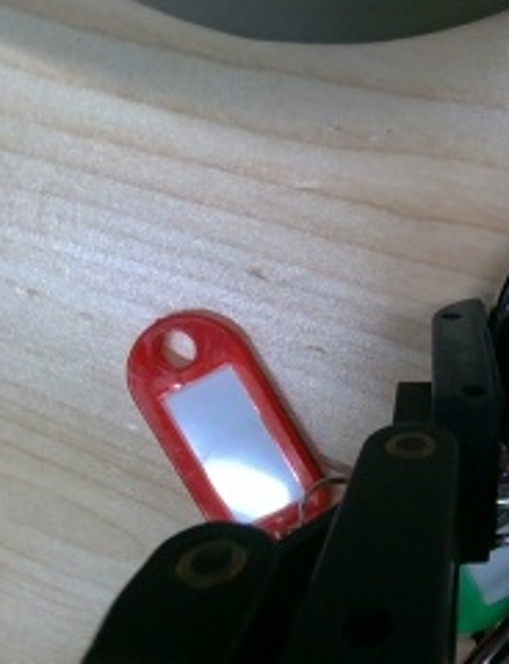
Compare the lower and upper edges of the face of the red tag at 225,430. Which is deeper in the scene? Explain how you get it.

Normal (right, down, forward): (-0.22, 0.21, -0.95)
Result: the lower edge

